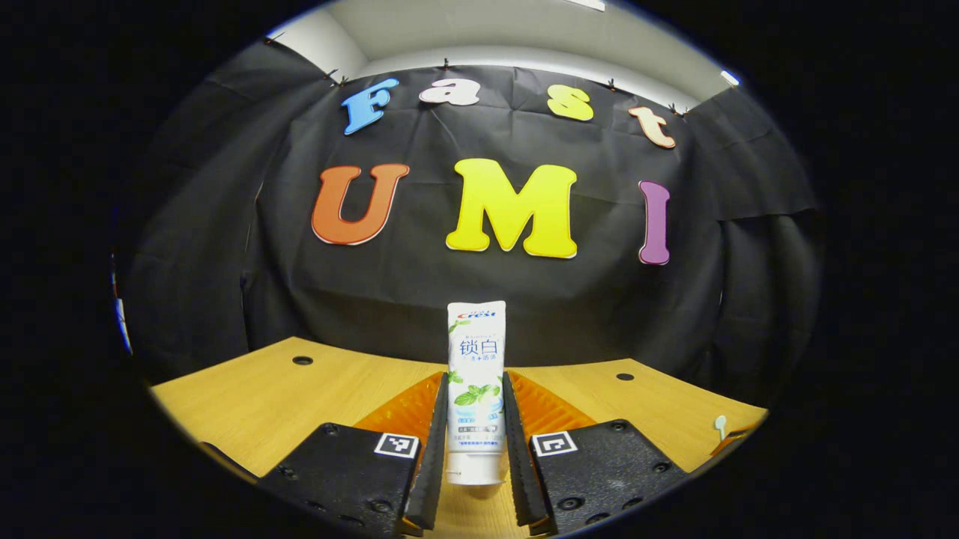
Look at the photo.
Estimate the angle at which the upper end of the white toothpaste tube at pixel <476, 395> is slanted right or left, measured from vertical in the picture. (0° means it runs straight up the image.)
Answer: 0 degrees
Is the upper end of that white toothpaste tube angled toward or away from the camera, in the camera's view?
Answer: away
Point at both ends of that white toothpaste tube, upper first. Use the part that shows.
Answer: <476, 301> and <477, 484>
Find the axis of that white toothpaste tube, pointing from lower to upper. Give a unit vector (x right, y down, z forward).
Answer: (-0.01, -0.75, 0.67)
